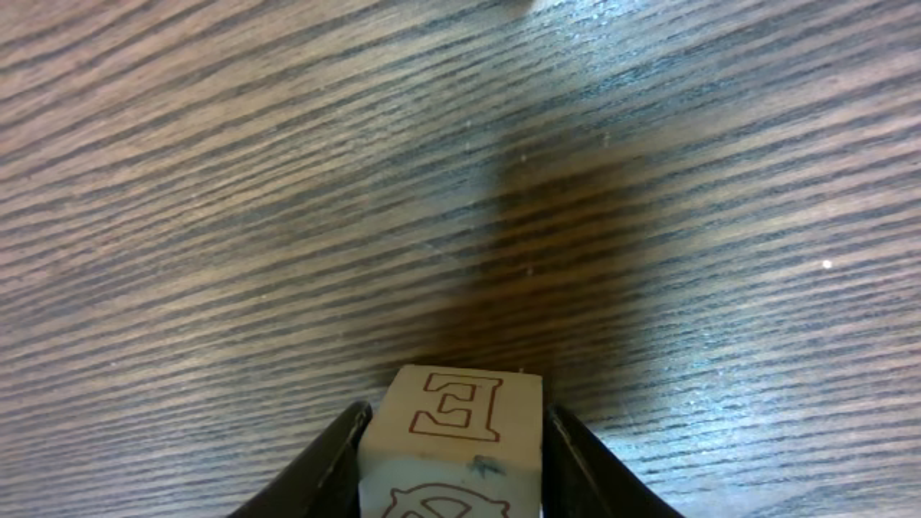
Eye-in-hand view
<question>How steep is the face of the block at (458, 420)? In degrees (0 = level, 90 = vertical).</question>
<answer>87°</answer>
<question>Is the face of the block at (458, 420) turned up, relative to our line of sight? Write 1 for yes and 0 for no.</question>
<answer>1</answer>
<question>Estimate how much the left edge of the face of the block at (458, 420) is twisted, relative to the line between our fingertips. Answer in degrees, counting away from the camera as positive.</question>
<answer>0</answer>
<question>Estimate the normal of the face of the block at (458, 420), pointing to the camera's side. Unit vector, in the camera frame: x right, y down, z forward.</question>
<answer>x=0.01, y=-0.95, z=-0.30</answer>
